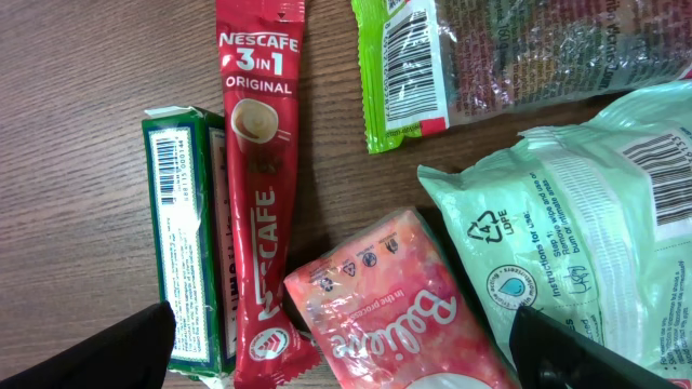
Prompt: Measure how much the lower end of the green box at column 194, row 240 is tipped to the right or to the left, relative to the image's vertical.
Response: 7° right.

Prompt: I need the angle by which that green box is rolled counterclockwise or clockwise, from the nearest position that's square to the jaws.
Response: 6° CCW.

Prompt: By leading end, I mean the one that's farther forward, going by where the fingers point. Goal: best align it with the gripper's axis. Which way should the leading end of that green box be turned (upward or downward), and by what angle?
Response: Turn it 68° down.

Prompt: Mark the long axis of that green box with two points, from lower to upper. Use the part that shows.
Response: column 211, row 381 and column 179, row 107

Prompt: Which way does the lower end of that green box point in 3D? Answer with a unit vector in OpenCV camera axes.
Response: (0.09, 0.99, 0.05)

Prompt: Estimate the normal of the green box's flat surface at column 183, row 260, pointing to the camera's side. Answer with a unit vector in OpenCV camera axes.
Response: (-0.24, 0.08, -0.97)

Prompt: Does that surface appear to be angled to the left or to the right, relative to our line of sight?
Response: Left.

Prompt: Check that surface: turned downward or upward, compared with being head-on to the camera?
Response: Down.

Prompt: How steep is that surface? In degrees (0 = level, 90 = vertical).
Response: 3°.

